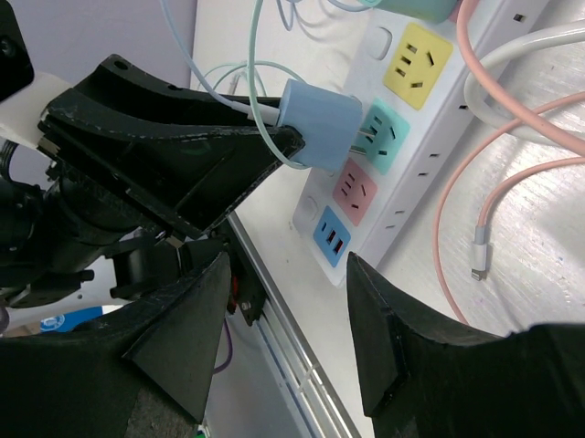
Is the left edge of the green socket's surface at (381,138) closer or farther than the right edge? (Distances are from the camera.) Farther.
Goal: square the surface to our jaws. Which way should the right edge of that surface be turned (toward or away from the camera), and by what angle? Turn it away from the camera by 58 deg.
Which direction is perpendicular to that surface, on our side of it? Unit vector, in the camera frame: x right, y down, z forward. [-0.86, 0.11, -0.49]
